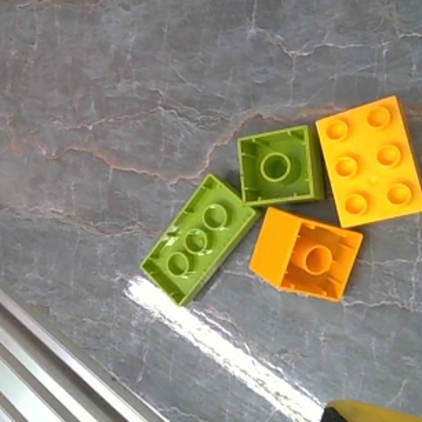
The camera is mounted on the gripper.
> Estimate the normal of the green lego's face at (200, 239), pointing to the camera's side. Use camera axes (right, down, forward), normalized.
(-0.44, -0.03, -0.90)
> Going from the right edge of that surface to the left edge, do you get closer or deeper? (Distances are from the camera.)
Deeper
